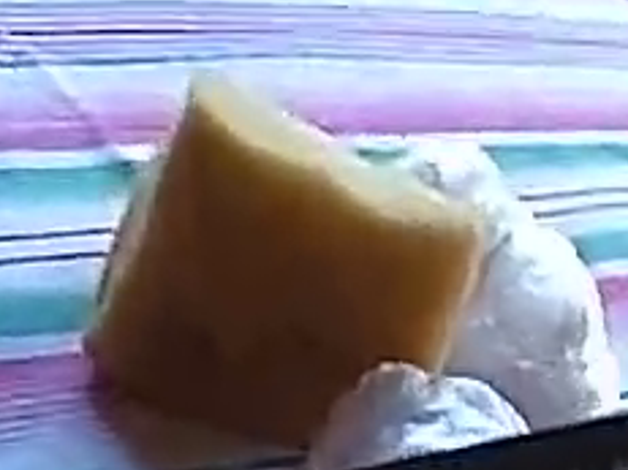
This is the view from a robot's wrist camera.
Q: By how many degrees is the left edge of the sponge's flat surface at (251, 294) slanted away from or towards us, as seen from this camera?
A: Away by 6°.
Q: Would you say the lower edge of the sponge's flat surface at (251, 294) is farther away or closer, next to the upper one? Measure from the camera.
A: Farther away.
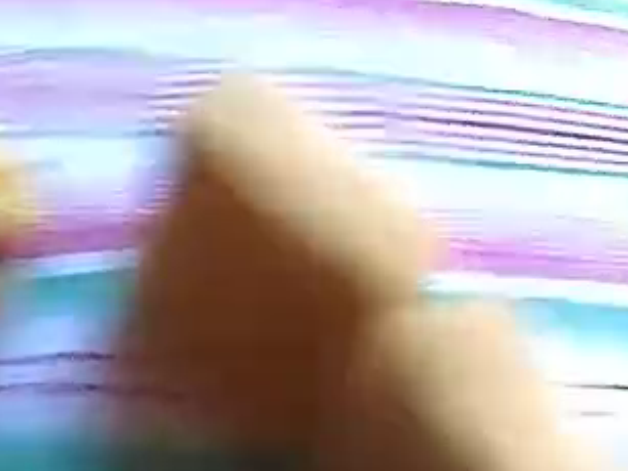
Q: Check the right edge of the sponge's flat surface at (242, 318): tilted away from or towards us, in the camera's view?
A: Towards.
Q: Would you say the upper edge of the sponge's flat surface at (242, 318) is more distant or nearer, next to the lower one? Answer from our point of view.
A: Nearer.
